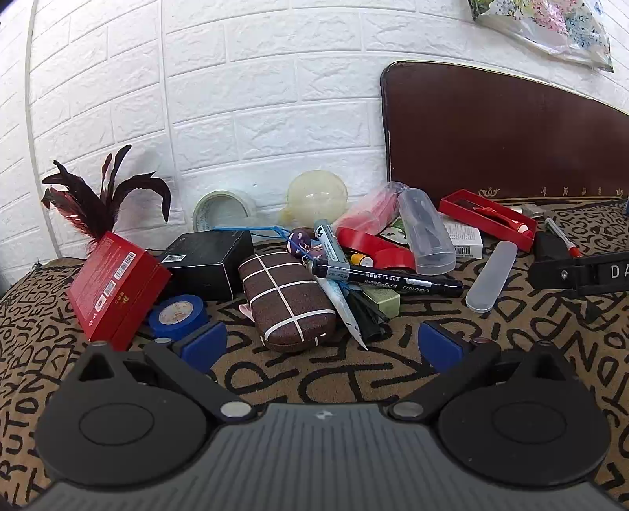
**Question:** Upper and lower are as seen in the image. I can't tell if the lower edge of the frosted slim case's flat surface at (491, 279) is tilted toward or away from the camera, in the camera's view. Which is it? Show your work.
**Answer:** Normal (right, down, forward): x=-0.09, y=-0.82, z=-0.57
Result: Toward the camera.

